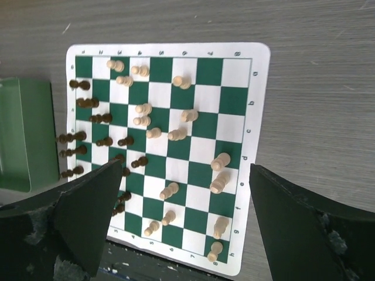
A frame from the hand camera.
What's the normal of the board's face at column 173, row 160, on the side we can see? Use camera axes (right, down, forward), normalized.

[-0.35, 0.14, -0.93]

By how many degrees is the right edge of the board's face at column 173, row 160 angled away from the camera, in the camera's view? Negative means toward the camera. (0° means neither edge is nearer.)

-25

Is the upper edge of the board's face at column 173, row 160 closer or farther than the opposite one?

Closer.

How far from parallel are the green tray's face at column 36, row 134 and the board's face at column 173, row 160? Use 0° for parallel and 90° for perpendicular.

90 degrees.

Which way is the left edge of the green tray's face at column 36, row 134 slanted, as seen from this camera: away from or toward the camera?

Toward the camera.

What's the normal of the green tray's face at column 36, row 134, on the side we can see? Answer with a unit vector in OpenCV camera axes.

[0.94, 0.04, -0.34]

